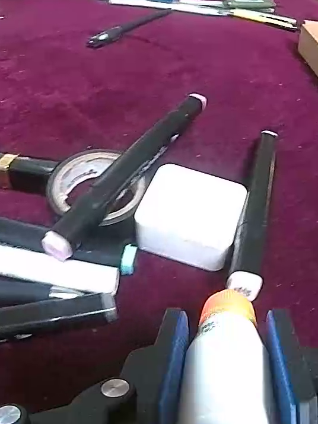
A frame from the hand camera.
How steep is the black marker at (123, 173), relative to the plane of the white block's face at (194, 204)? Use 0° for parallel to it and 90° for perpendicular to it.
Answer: 2 degrees
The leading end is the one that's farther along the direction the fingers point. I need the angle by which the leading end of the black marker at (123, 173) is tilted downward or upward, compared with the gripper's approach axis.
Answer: 31 degrees upward
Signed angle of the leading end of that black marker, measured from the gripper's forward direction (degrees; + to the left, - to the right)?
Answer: -28
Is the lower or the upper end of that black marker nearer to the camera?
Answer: the lower end
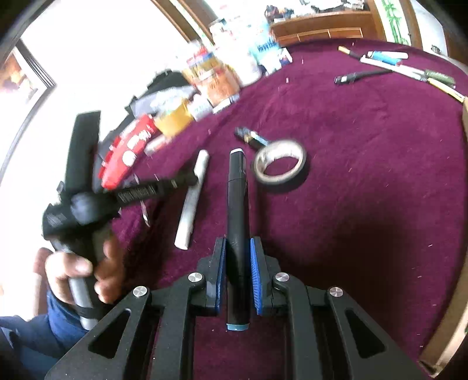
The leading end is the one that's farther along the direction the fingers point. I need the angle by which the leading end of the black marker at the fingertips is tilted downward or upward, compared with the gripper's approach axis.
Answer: 44 degrees upward
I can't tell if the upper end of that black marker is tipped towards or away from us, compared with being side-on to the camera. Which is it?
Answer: away from us
